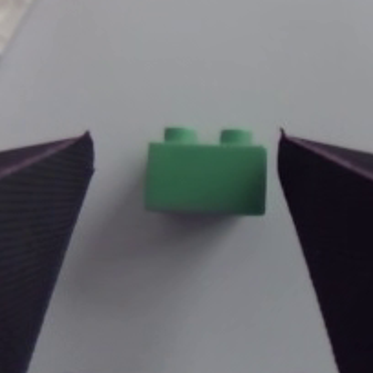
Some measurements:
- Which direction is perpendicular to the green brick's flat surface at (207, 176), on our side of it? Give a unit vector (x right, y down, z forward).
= (-0.06, 0.07, -1.00)
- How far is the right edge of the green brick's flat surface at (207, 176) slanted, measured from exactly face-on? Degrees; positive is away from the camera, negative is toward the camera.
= -1
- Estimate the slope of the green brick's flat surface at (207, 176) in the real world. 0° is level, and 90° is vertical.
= 1 degree.
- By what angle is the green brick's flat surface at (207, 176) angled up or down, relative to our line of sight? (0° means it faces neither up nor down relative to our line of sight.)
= 2 degrees down.
